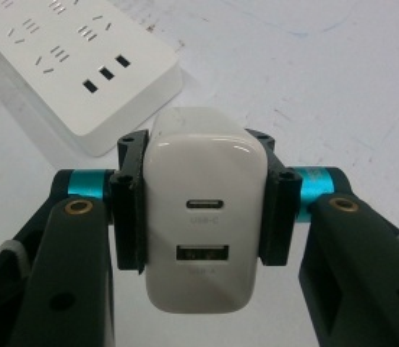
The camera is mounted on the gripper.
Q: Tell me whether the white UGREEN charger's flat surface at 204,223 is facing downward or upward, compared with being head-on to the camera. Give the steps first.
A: Normal (right, down, forward): (0.07, 0.31, -0.95)
Result: downward
